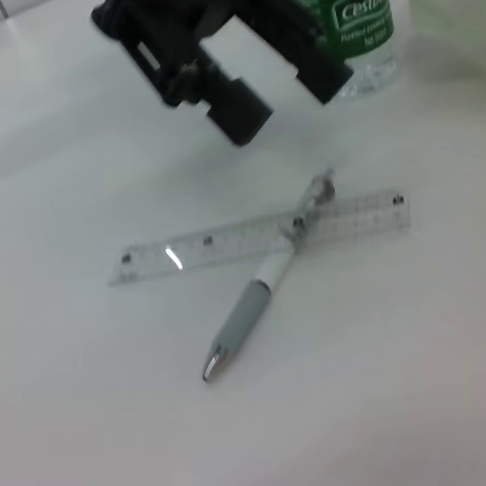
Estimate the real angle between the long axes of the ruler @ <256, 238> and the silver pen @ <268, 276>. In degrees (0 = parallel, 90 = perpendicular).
64°

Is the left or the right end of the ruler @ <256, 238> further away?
left

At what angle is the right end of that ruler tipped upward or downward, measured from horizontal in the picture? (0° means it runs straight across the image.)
12° up

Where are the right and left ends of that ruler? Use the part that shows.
<408, 204> and <107, 271>

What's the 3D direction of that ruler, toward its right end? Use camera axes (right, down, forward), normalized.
x=0.96, y=-0.21, z=-0.17

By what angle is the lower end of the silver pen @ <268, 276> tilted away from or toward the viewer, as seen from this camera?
40° toward

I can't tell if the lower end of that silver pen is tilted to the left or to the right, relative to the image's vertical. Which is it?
left

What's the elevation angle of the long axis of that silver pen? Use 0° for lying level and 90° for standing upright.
3°

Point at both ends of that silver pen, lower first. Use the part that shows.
<205, 381> and <330, 174>

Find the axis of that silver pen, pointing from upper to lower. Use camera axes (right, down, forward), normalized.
x=-0.42, y=0.63, z=-0.65

